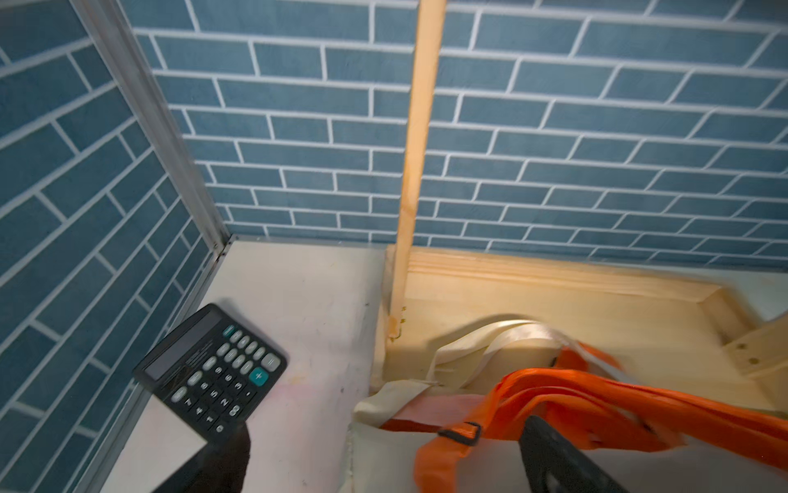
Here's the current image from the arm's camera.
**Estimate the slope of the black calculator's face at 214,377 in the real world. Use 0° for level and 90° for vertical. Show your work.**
Normal (right, down, forward): [0.21, -0.71, -0.67]
Up: [0.06, -0.72, -0.69]
Result: 9°

